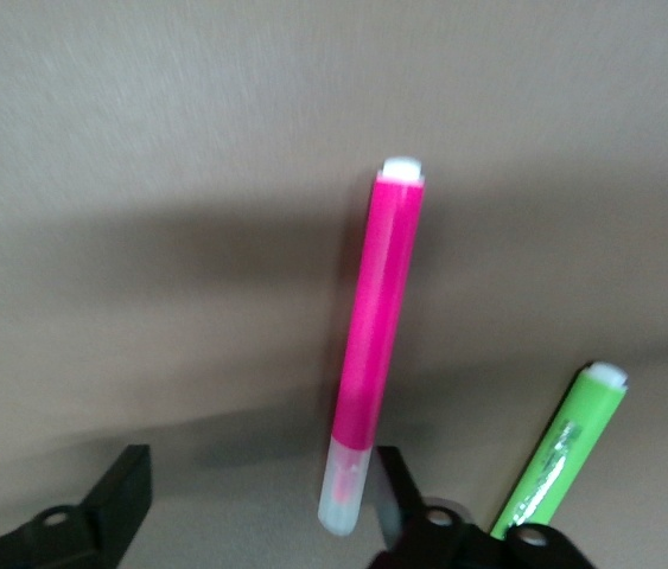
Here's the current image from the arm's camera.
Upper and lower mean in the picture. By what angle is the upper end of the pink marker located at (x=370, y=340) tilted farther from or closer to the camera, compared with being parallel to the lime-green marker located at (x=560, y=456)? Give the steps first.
Ends: upper (x=405, y=157); lower (x=333, y=533)
Axis, lower to upper (right, down, forward): x=0.16, y=-0.96, z=-0.22
Other ends: upper (x=616, y=366); lower (x=504, y=545)
Other axis, lower to upper: x=0.41, y=-0.90, z=-0.15
Result: Closer to the camera by 6°.
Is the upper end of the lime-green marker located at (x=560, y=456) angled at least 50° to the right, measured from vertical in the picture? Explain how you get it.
Ends: upper (x=616, y=366); lower (x=504, y=545)
Result: No.
